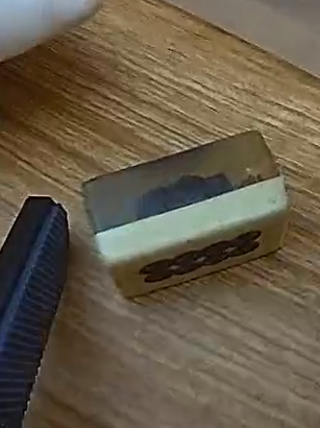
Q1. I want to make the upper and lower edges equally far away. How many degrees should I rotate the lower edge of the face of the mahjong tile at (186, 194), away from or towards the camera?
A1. Turn it 32 degrees away from the camera

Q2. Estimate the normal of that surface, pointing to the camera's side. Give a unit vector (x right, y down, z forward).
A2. [-0.10, -0.51, -0.85]

